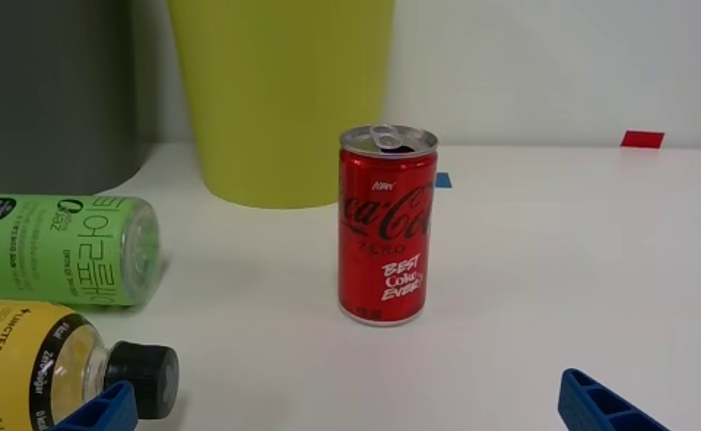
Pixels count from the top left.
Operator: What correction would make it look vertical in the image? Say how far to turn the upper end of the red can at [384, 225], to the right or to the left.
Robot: turn it left by 2°
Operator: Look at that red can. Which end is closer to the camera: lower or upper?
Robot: upper
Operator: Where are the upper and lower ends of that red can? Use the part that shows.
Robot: [388, 125] and [381, 324]
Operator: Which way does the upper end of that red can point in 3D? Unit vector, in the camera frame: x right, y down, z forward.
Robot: [0.01, -0.90, -0.43]
